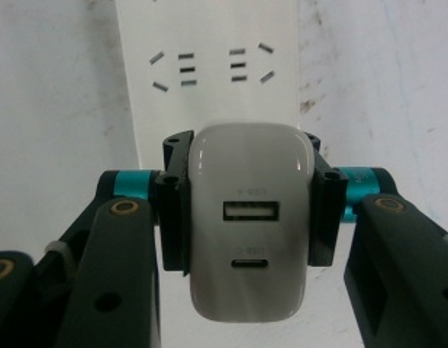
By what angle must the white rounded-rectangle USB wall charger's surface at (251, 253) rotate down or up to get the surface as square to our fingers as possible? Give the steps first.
Normal (right, down, forward): x=-0.01, y=0.21, z=-0.98
Fingers: x=-0.04, y=-0.31, z=0.95
Result: Turn it down by 6°.
